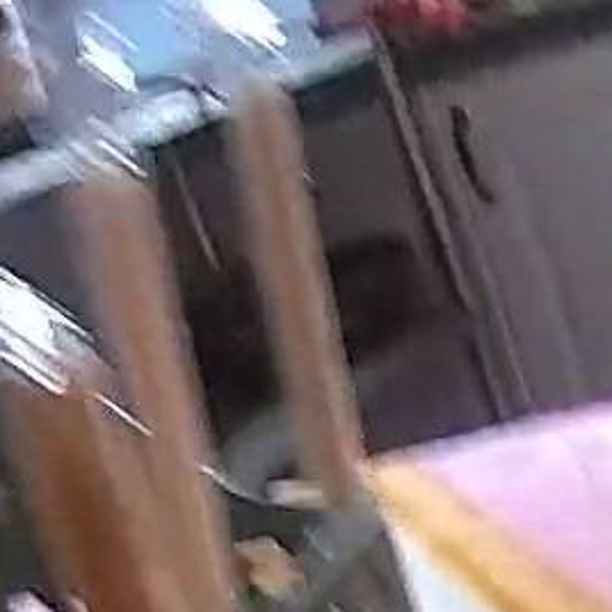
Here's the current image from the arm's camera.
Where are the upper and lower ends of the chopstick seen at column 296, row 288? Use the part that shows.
column 248, row 77 and column 345, row 501
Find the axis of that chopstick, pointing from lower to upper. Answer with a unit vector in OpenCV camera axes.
[-0.22, -0.96, -0.15]
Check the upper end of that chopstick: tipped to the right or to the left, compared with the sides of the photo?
left
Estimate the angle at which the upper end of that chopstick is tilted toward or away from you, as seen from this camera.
8° toward
